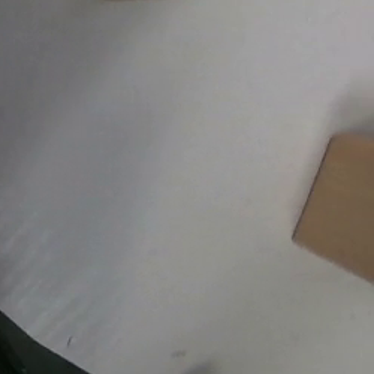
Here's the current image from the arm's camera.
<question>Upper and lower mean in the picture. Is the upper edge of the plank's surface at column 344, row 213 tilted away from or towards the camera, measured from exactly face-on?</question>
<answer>Away from the camera</answer>
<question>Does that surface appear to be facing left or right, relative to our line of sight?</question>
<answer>Left</answer>
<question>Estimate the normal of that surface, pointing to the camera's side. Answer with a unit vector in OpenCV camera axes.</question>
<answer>x=-0.83, y=-0.13, z=-0.55</answer>
